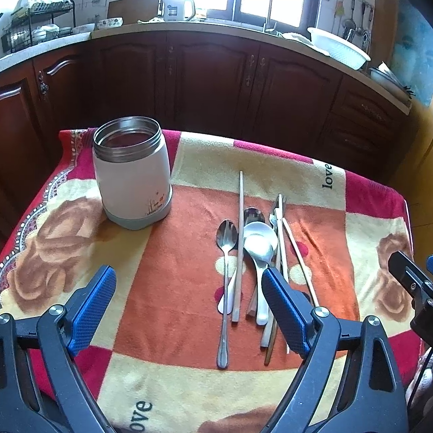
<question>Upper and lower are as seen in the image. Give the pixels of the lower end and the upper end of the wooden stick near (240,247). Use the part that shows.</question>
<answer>(235,322) and (240,171)</answer>
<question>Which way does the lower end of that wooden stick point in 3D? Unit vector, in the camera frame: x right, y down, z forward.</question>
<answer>x=-0.07, y=0.84, z=-0.54</answer>
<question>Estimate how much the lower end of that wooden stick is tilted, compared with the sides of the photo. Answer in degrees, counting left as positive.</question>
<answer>2</answer>
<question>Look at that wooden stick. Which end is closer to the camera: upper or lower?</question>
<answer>Lower.</answer>
